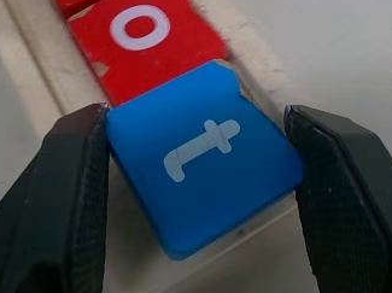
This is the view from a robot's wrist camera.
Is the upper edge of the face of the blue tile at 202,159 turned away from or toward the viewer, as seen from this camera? away
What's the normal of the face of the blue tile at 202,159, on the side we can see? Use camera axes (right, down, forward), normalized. [0.04, -0.44, -0.90]
